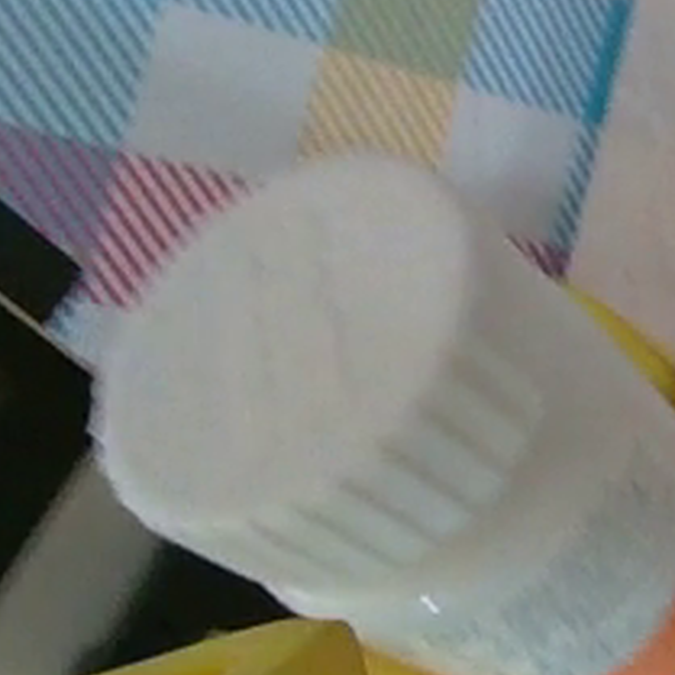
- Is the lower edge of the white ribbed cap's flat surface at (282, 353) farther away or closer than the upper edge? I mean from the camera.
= closer
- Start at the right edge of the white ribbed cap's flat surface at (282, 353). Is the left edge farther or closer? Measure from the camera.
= farther
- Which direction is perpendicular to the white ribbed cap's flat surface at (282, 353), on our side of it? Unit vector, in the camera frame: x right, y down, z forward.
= x=-0.55, y=-0.46, z=-0.70
